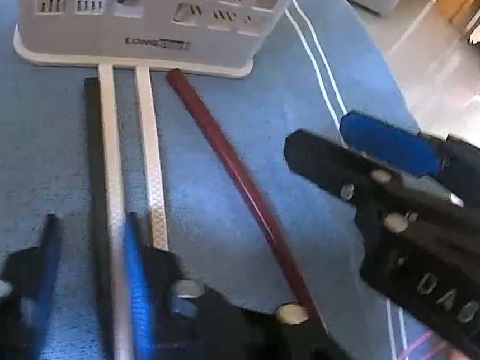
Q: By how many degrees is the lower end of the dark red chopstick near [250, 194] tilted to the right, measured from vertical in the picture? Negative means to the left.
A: 30
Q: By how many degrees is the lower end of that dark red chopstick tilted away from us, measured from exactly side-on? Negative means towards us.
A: -3
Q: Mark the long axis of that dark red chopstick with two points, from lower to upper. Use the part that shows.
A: [315, 321] and [171, 71]
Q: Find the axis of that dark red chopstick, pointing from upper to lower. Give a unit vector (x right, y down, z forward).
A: x=0.53, y=0.85, z=-0.09
